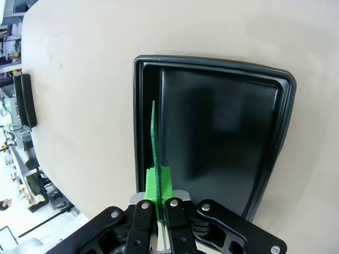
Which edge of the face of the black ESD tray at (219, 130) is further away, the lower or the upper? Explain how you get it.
Normal (right, down, forward): [-0.57, 0.27, -0.78]
Result: Lower

